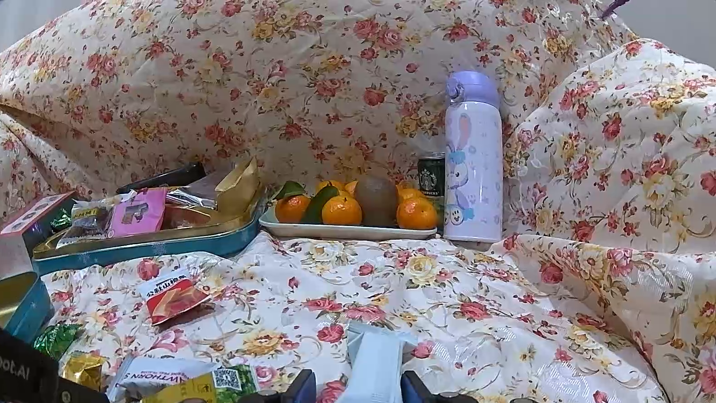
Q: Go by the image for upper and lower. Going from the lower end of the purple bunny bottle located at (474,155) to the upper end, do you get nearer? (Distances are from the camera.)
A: no
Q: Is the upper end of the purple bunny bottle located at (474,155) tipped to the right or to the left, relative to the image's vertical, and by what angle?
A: 1 degree right
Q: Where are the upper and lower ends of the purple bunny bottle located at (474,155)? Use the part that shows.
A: (473,71) and (470,241)
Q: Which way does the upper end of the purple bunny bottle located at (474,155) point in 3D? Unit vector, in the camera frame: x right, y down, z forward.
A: [0.05, -0.99, 0.10]
